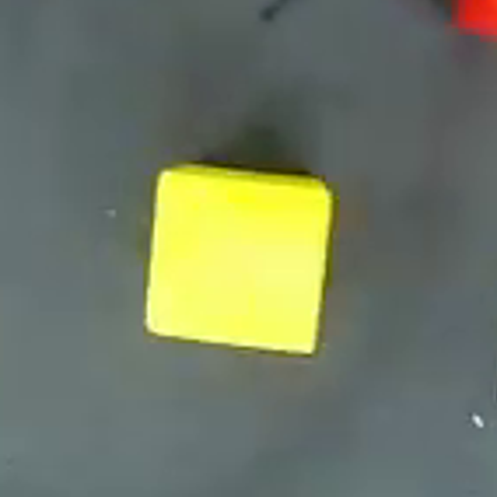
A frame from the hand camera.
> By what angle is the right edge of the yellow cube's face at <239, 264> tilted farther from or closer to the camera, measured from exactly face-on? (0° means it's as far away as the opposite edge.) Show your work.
Normal (right, down, forward): [-0.03, 0.17, -0.98]
Result: Closer by 3 deg
